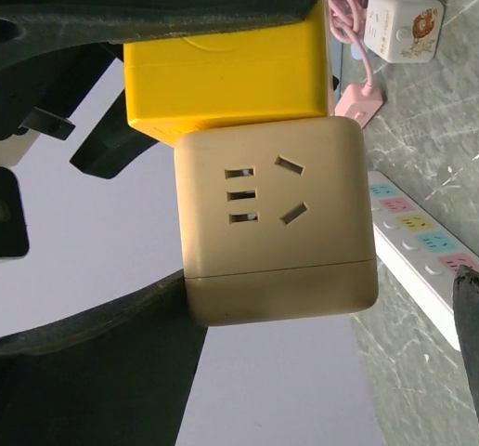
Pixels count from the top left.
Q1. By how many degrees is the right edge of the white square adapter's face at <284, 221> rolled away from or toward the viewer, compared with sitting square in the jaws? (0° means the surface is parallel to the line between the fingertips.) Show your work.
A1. Normal (right, down, forward): x=-0.25, y=-0.03, z=-0.97
Line between the fingertips: x=0.96, y=0.01, z=-0.27
Result: 1 deg away from the viewer.

